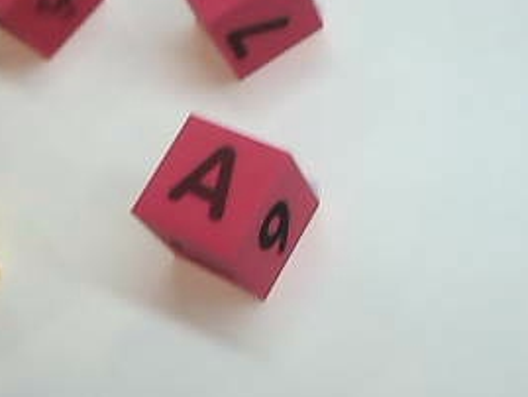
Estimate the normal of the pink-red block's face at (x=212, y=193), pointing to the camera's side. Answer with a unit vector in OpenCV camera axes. x=-0.27, y=-0.41, z=-0.87
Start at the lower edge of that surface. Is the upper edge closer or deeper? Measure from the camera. Deeper
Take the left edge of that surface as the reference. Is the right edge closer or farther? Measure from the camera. Closer
